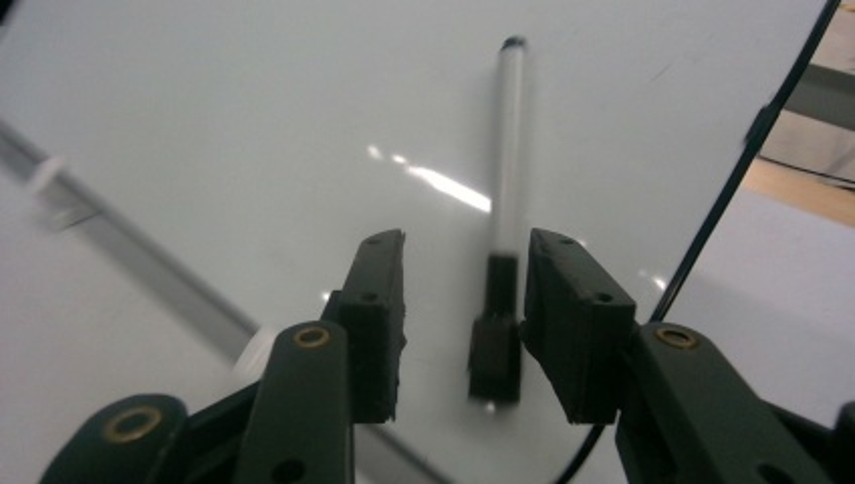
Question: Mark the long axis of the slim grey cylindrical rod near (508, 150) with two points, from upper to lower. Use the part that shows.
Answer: (515, 37) and (502, 253)

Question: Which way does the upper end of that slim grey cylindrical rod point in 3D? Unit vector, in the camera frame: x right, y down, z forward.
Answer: [0.09, -0.98, 0.19]

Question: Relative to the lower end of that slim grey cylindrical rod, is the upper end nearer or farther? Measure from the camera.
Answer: Farther

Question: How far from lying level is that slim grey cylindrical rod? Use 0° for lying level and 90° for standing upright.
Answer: 34°

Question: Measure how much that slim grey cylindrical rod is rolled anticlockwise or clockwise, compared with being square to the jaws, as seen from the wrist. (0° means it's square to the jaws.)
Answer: Clockwise by 6°

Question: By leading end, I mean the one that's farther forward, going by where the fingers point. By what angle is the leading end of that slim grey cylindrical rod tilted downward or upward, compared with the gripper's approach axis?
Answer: Up by 61°

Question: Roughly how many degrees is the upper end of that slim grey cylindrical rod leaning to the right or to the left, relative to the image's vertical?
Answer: Right by 3°

